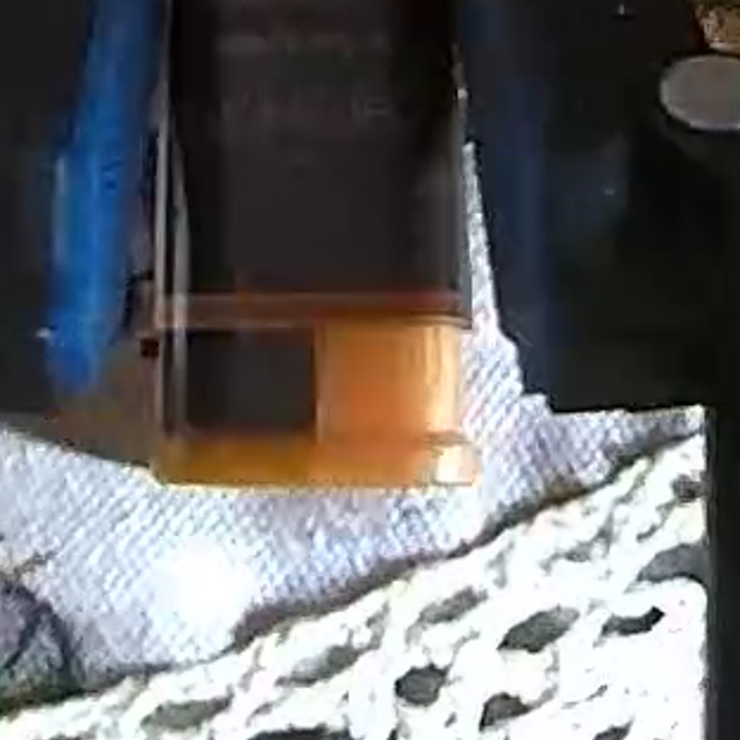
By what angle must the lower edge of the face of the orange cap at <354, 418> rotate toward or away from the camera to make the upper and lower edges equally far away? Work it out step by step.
Normal (right, down, forward): [0.04, 0.05, -1.00]
Result: turn it 5° toward the camera
